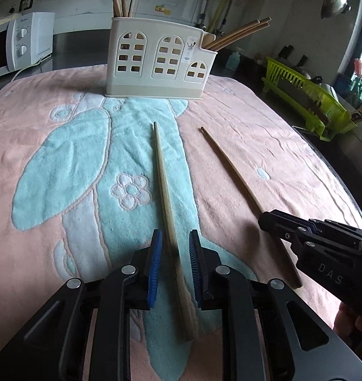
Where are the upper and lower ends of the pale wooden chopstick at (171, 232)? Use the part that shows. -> (154, 122) and (191, 340)
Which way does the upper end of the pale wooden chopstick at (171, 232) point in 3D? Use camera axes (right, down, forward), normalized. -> x=-0.18, y=-0.81, z=0.56
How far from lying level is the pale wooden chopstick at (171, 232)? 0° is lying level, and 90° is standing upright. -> 1°
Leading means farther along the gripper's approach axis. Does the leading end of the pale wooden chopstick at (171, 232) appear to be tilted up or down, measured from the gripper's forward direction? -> Up
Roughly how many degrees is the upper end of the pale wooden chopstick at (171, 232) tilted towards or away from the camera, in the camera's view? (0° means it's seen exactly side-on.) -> Away from the camera by 33°
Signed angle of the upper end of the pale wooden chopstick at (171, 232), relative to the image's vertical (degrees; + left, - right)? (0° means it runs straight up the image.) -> 10
